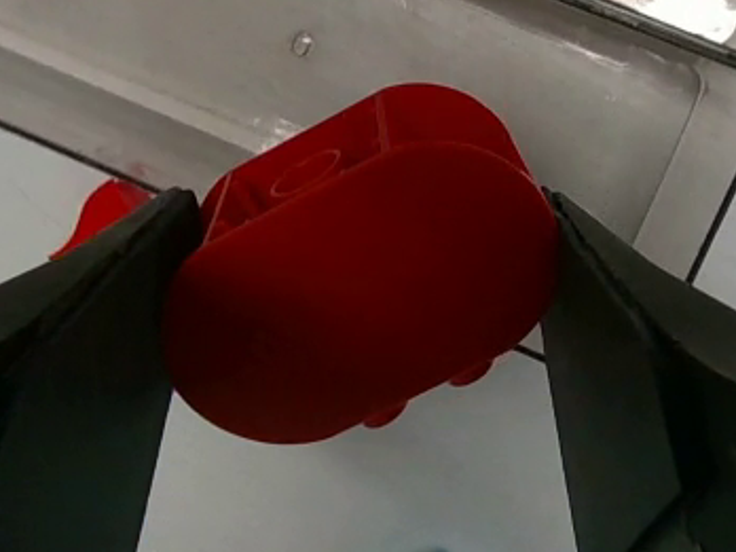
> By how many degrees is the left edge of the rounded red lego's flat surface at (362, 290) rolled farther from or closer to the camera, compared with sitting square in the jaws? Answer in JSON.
{"direction": "closer", "degrees": 5}
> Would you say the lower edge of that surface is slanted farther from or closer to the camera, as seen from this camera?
Farther
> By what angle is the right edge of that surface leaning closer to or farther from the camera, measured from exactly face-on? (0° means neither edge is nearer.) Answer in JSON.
{"direction": "farther", "degrees": 3}
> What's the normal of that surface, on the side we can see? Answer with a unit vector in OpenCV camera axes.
(0.05, 0.51, -0.86)
